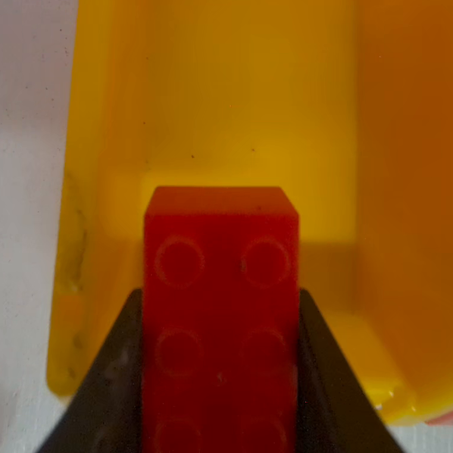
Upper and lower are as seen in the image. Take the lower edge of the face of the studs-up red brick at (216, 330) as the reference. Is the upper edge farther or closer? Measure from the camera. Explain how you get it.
Normal (right, down, forward): [0.06, 0.21, -0.98]
Result: Closer

